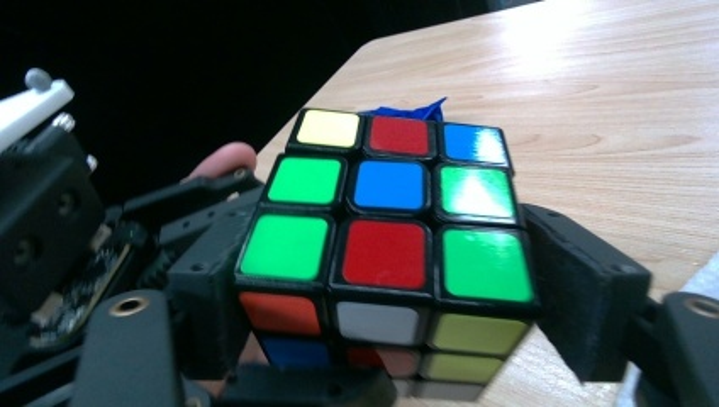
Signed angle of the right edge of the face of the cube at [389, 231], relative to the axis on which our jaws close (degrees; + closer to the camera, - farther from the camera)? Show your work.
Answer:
Normal (right, down, forward): x=0.04, y=-0.59, z=-0.81
Line between the fingertips: x=1.00, y=0.01, z=0.01
Result: -1
